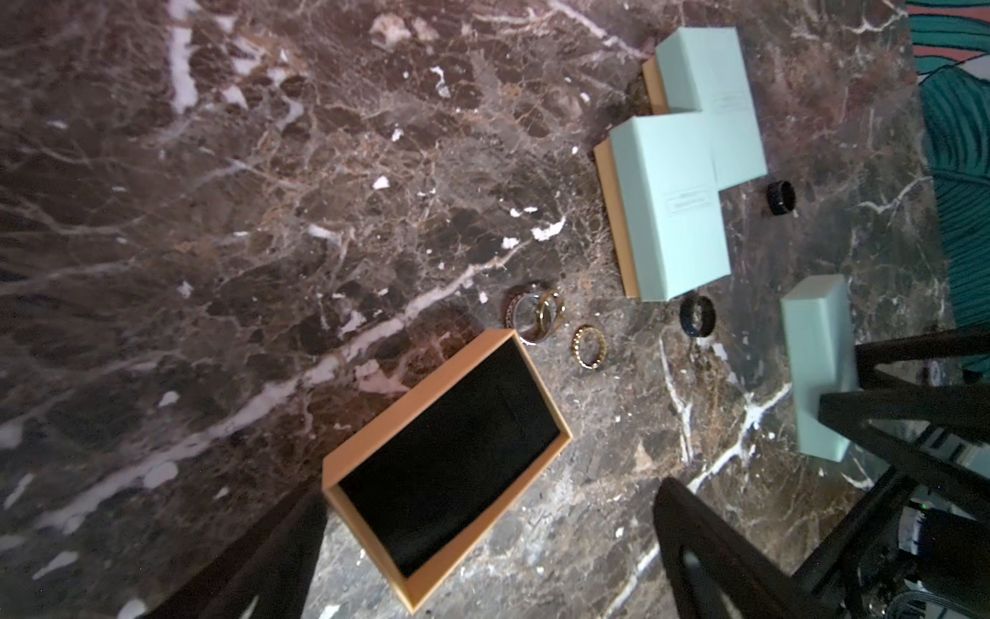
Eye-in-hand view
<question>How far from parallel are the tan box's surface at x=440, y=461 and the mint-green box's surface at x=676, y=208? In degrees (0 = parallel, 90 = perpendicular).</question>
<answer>3°</answer>
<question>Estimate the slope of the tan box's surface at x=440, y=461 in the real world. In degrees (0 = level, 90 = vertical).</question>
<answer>1°</answer>
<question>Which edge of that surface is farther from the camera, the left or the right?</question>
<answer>right</answer>
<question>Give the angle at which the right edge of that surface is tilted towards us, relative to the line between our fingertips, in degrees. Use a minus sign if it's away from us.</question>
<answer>-26</answer>
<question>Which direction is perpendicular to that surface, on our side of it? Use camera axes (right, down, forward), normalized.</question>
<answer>x=0.46, y=-0.03, z=-0.89</answer>
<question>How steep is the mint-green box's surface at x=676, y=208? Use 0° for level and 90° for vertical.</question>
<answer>2°</answer>
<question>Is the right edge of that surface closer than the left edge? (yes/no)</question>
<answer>no</answer>
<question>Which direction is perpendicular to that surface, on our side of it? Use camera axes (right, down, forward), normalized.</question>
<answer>x=0.44, y=0.01, z=-0.90</answer>
